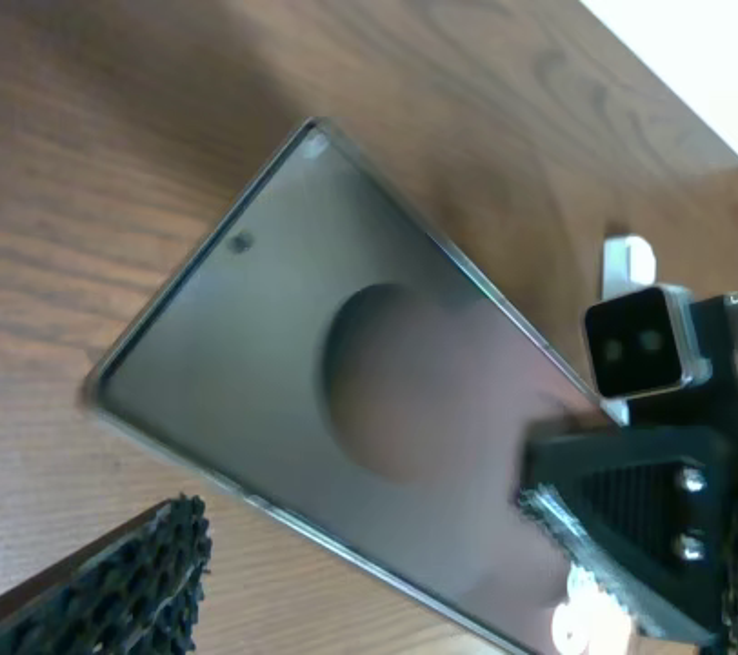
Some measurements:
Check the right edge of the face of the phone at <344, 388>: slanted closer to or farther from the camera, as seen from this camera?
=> farther from the camera
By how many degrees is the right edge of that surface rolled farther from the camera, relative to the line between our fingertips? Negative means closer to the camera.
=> 42
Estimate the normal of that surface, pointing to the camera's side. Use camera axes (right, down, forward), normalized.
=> (0.53, -0.15, -0.84)
